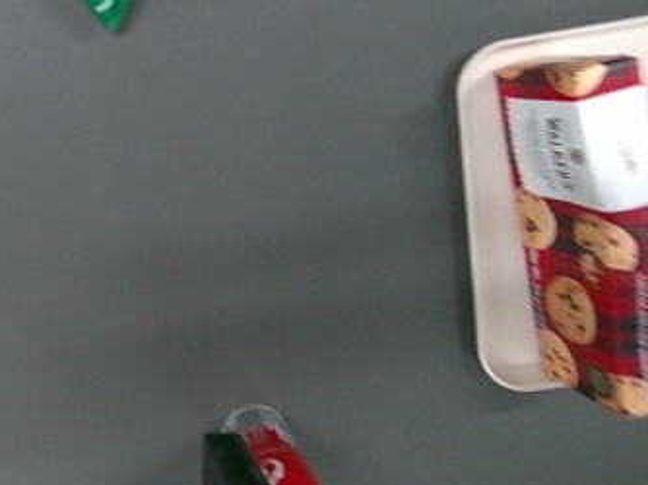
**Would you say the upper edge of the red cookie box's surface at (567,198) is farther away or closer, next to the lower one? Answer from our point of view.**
closer

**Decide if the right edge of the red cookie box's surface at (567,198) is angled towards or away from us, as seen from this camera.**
towards us

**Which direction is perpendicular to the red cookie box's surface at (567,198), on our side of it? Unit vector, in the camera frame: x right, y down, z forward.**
[-0.91, 0.28, -0.29]

